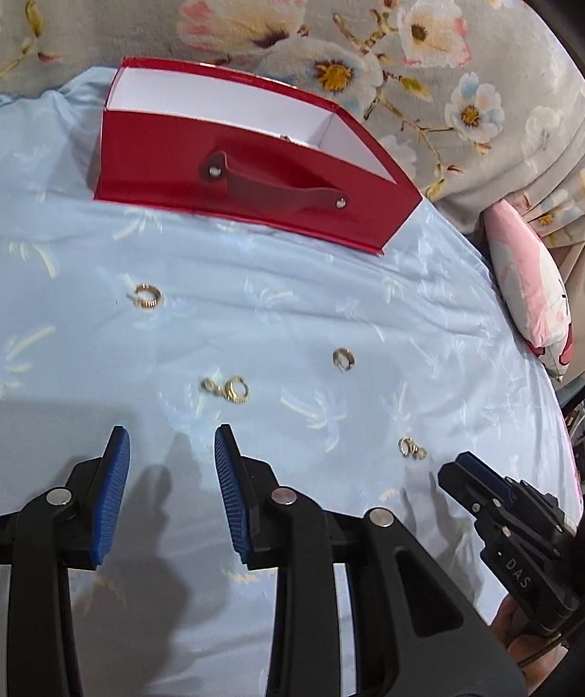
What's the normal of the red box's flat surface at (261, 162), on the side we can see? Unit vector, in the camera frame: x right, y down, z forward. (0.19, 0.89, -0.42)
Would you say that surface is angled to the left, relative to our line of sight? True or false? False.
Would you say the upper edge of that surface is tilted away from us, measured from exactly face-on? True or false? False.
